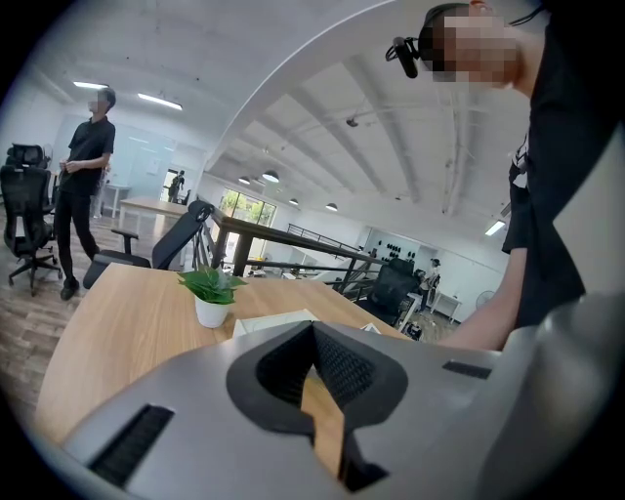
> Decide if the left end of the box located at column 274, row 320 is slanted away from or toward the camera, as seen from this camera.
Toward.
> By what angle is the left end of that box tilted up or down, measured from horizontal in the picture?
Down by 11°.
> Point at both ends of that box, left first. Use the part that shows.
column 231, row 327 and column 315, row 312
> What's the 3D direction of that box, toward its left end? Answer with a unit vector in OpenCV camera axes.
x=-0.68, y=-0.14, z=-0.72
